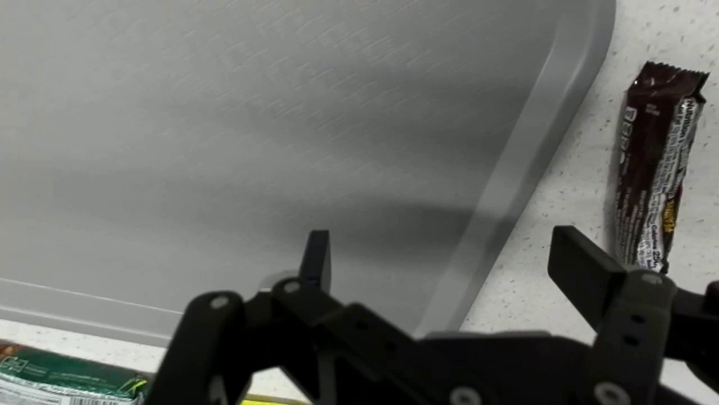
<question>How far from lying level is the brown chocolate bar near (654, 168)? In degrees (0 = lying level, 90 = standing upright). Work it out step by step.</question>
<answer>Ends: lower (641, 270); upper (667, 61)
Axis, upper to lower (right, down, forward): (0.22, 0.86, 0.47)
Up: (0.01, 0.48, -0.88)
Result: 0 deg</answer>
